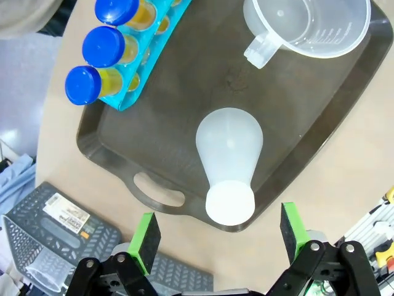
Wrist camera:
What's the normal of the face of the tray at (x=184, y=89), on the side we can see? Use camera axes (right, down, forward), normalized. x=-0.12, y=0.45, z=-0.89
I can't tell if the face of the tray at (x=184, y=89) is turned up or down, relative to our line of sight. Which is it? Down.
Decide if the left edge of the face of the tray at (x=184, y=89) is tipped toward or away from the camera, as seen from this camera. Away.
